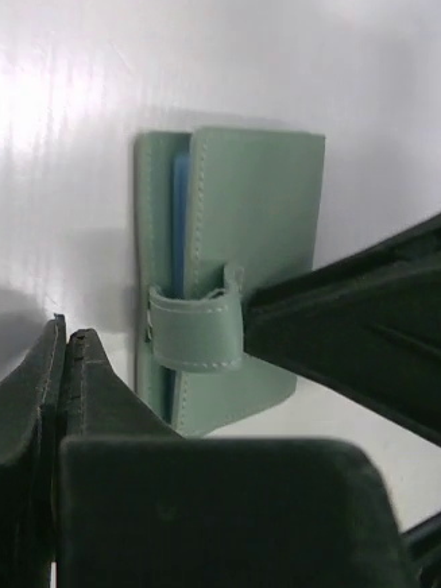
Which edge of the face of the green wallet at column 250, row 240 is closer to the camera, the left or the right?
the left edge
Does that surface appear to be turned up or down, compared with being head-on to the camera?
down
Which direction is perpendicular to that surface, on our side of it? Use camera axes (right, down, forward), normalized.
(0.78, 0.23, -0.58)
